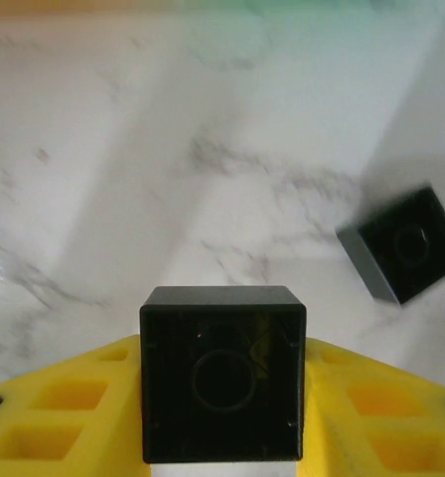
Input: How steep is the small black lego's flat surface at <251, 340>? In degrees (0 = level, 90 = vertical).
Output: 5°
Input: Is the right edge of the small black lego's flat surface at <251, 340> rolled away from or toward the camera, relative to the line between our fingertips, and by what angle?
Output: Away from the camera by 4°
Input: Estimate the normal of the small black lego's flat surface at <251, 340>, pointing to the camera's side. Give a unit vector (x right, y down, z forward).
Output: (0.06, 0.07, -1.00)
